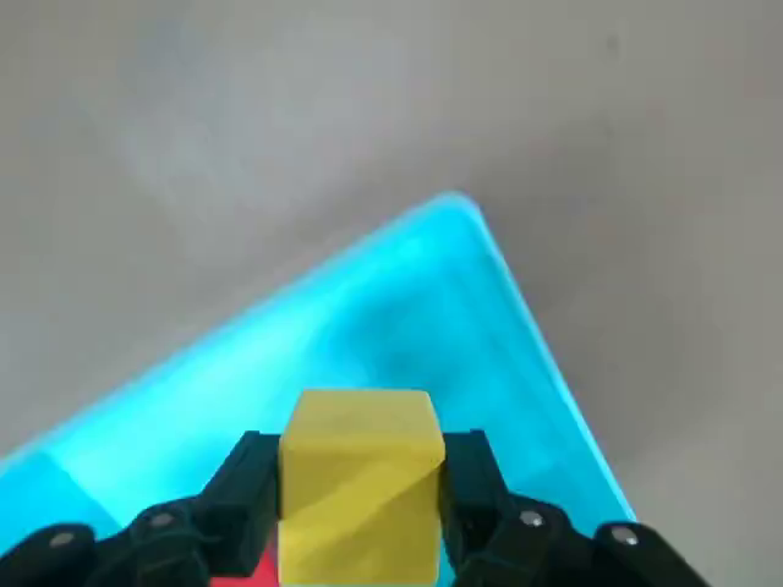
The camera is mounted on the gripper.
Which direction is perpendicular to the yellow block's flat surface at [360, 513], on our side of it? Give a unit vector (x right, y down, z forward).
[0.01, 0.17, -0.99]

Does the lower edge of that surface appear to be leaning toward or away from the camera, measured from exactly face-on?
Away from the camera.

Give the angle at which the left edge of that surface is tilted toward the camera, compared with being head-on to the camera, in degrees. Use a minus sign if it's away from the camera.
-3

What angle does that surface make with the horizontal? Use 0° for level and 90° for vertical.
7°.

